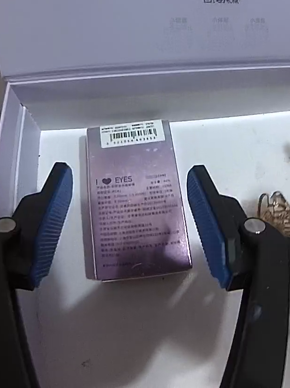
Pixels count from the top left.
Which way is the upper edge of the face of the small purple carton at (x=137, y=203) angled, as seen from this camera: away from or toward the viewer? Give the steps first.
Normal (right, down, forward): (0.05, -0.21, -0.98)
Result: Away from the viewer
